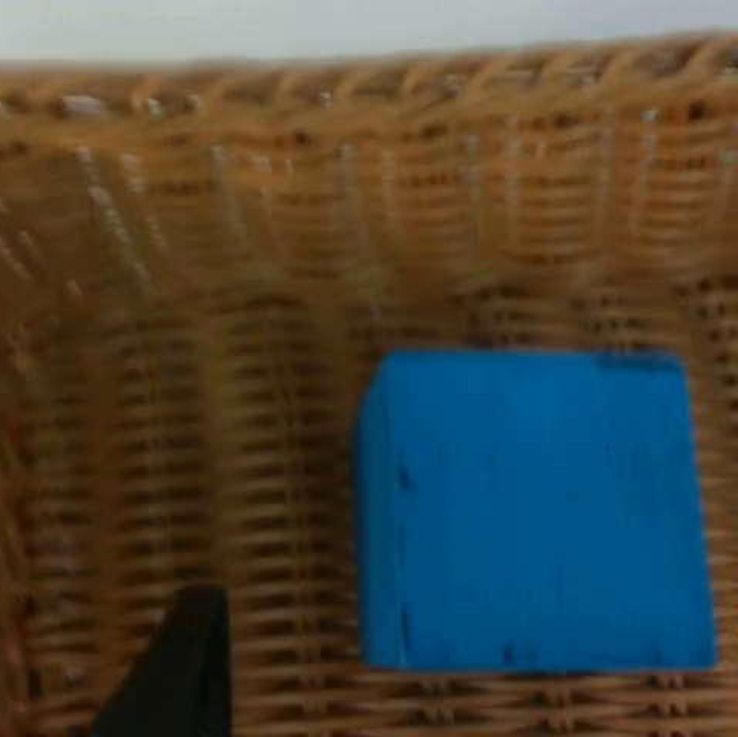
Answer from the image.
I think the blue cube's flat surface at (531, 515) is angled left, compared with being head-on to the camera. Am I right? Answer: no
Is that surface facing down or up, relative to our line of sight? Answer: up
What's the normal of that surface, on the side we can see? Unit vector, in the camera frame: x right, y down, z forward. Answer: [0.12, -0.28, -0.95]
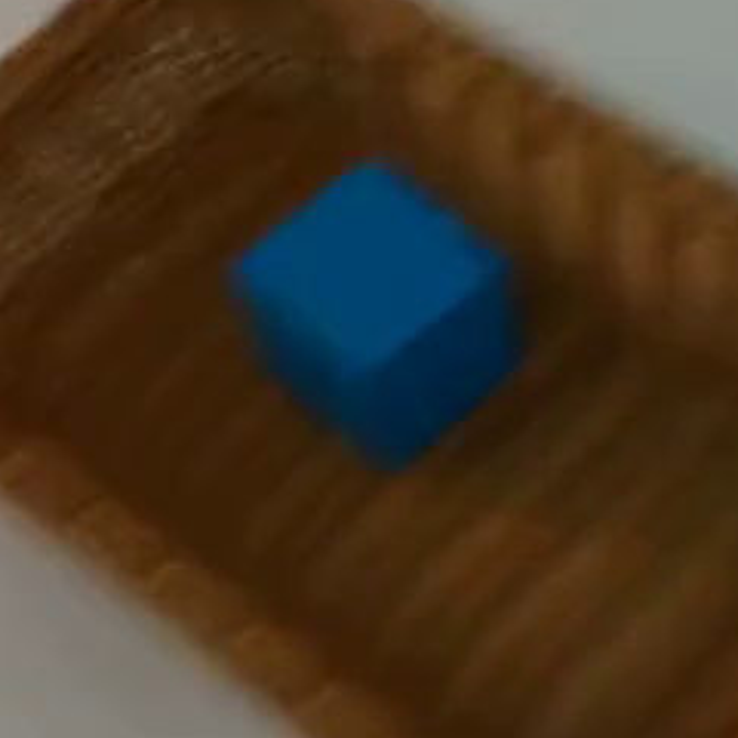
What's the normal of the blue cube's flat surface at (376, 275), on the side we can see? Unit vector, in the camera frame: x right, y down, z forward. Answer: [-0.12, -0.56, -0.82]
